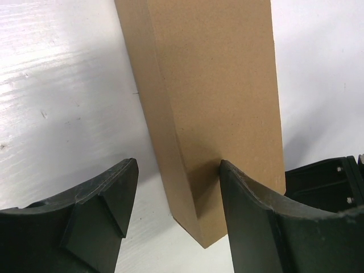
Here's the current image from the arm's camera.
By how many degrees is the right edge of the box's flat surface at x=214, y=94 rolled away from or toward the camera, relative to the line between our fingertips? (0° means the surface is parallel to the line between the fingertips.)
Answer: 31 degrees away from the camera
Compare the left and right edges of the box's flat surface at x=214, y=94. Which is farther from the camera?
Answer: The right edge
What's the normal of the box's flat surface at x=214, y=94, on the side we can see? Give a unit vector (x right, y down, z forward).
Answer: x=0.50, y=0.16, z=-0.85
